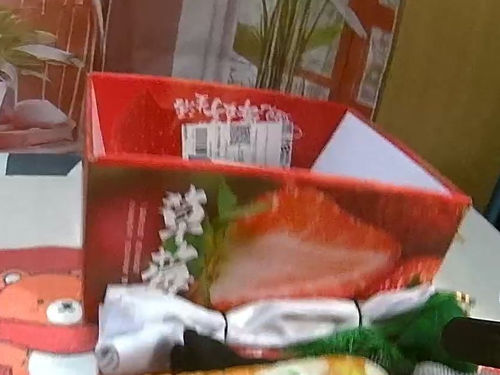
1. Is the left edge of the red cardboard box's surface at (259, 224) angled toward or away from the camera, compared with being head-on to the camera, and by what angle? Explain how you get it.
Normal (right, down, forward): x=0.29, y=0.45, z=-0.85
Result: toward by 20°
